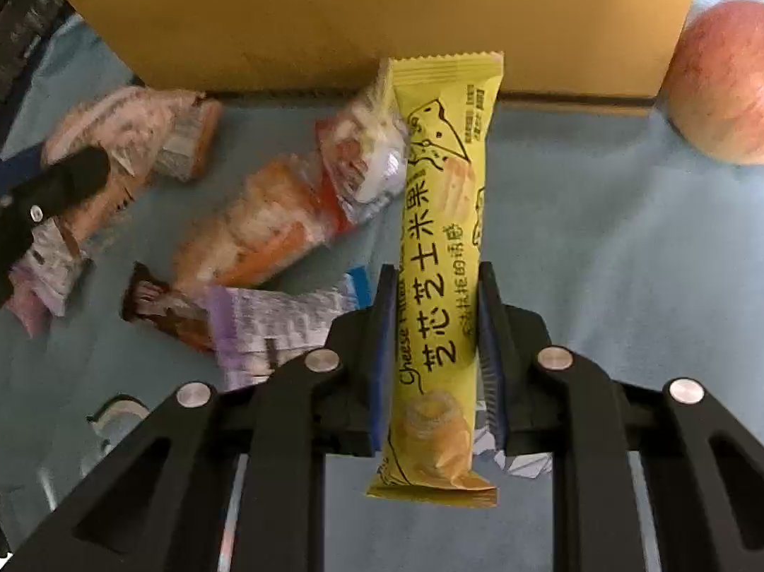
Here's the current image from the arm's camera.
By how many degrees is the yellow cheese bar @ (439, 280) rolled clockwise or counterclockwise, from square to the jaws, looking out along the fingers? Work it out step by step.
Ends: upper (453, 51); lower (424, 506)
Axis, lower to upper (right, down, forward): [0.10, -0.99, 0.13]
Fingers: [0.12, -0.51, 0.85]
Result: clockwise by 4 deg
